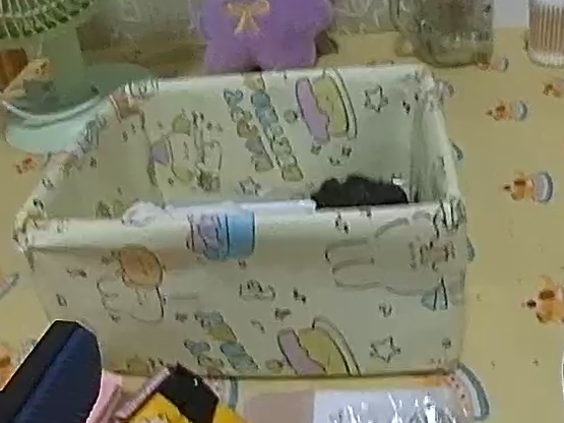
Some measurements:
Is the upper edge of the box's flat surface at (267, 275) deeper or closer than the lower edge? Closer
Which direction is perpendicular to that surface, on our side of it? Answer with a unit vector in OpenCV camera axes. [-0.08, 0.57, -0.81]
